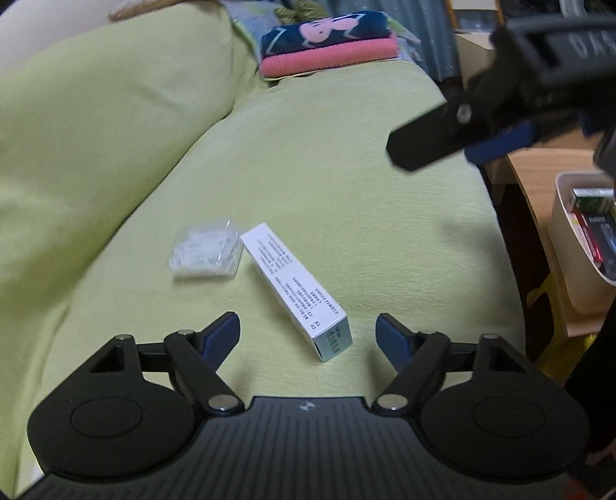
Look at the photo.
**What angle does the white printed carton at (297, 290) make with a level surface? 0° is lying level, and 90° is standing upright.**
6°.

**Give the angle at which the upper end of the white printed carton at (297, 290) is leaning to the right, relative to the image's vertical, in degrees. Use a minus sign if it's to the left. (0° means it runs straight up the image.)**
-37

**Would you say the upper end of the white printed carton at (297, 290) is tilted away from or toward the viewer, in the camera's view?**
Away.

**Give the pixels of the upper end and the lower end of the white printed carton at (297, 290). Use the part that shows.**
(250, 228) and (344, 350)

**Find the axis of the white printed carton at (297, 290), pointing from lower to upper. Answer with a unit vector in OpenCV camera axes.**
(-0.52, -0.57, 0.64)

